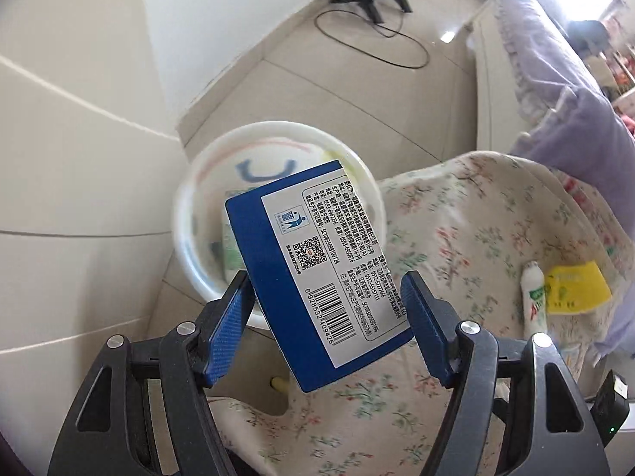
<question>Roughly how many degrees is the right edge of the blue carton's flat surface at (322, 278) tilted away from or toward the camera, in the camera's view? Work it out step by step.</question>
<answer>Normal (right, down, forward): [0.13, -0.16, -0.98]
Result: 8° away from the camera</answer>
